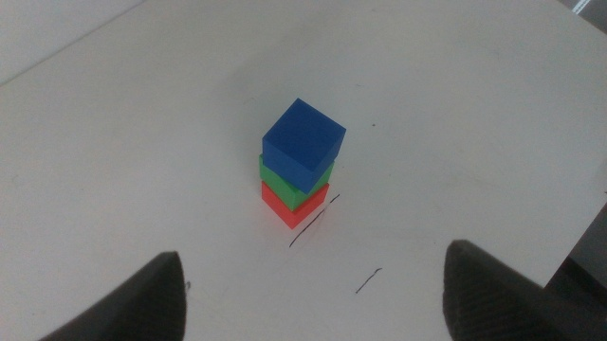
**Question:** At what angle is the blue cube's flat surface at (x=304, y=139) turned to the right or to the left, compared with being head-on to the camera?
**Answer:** 1 deg to the right

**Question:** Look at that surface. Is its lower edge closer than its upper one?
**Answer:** Yes

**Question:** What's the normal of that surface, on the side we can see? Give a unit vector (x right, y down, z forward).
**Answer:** x=0.01, y=-0.37, z=-0.93

